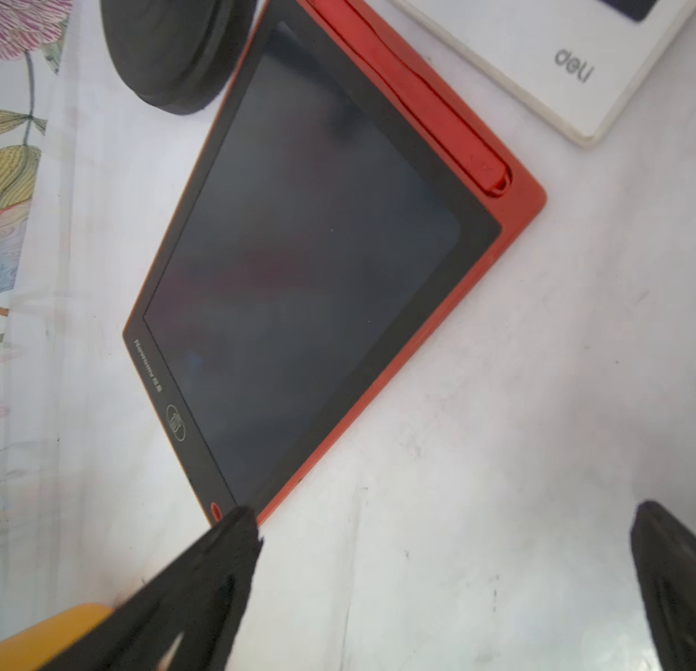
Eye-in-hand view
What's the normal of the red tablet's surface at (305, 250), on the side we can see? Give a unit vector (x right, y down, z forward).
x=-0.67, y=0.09, z=-0.74
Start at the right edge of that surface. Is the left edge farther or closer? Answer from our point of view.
farther
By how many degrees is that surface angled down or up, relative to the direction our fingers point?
up by 22 degrees
